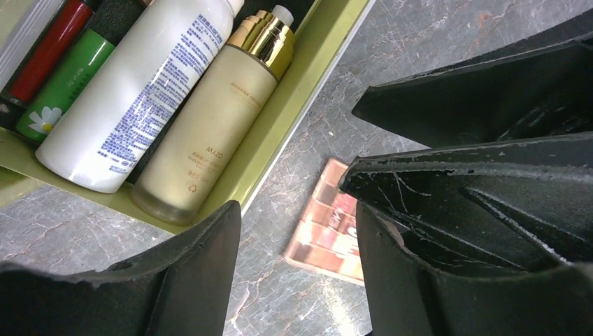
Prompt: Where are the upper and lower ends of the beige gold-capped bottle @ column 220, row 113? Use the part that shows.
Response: column 287, row 9 and column 154, row 216

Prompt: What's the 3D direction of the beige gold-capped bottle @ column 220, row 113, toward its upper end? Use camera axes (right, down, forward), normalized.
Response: x=0.52, y=-0.85, z=0.07

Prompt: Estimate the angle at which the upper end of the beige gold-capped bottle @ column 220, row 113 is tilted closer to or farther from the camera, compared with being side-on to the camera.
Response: 6° farther.

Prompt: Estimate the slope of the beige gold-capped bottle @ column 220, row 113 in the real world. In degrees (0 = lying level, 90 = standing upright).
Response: 2°.

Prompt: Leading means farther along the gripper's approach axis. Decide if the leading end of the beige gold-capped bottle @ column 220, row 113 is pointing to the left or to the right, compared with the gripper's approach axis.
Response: Right.

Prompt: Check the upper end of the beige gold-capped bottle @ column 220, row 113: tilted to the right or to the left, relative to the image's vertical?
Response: Right.

